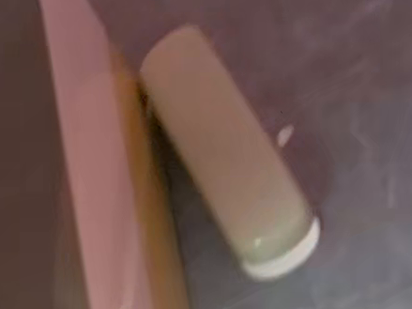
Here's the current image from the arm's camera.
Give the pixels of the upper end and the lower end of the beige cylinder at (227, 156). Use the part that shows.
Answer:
(162, 38) and (291, 271)
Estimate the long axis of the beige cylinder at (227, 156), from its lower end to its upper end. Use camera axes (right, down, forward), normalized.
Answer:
x=-0.47, y=-0.75, z=0.45
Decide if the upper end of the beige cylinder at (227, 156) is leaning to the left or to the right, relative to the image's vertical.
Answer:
left
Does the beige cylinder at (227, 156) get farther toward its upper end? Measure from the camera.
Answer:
yep
